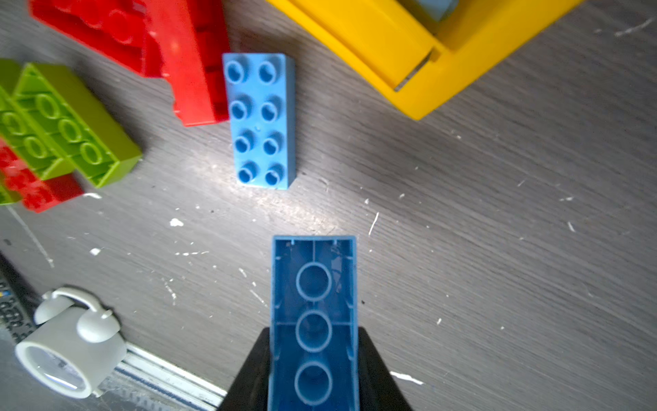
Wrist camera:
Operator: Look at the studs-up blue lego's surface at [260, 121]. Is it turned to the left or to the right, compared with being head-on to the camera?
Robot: left
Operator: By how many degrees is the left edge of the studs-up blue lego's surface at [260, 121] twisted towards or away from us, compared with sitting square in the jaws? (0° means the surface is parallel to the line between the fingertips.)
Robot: away by 10 degrees
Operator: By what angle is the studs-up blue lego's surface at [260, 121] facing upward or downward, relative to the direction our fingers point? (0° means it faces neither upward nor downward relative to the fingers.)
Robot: up by 1 degree
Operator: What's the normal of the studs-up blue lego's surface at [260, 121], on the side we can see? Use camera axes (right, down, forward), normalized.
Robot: (-0.11, 0.42, -0.90)
